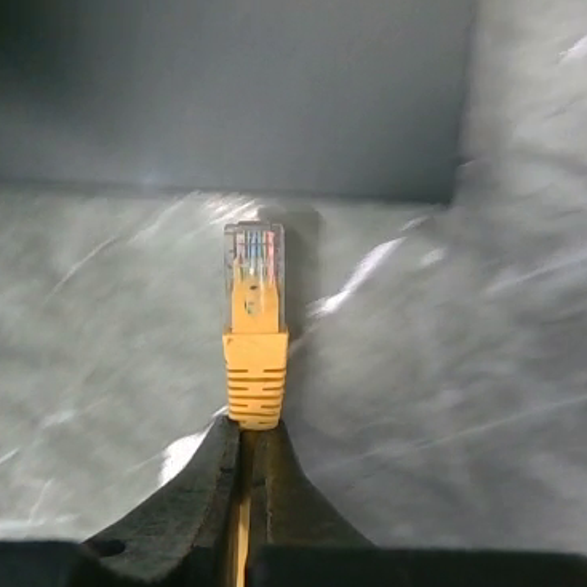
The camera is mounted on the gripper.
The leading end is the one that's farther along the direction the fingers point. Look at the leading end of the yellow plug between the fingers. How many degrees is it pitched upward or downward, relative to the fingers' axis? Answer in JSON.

{"direction": "up", "degrees": 60}

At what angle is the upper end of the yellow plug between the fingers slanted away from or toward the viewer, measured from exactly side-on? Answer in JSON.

{"direction": "toward", "degrees": 19}

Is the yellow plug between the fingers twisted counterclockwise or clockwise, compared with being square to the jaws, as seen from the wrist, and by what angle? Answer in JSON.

{"direction": "none", "degrees": 0}

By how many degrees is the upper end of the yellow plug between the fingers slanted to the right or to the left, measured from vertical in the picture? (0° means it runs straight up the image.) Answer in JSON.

{"direction": "left", "degrees": 1}

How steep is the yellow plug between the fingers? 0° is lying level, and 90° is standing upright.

0°

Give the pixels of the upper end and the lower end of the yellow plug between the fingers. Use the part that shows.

column 254, row 222 and column 256, row 429

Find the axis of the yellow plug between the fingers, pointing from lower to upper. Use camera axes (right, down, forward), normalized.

(0.01, -0.97, -0.26)

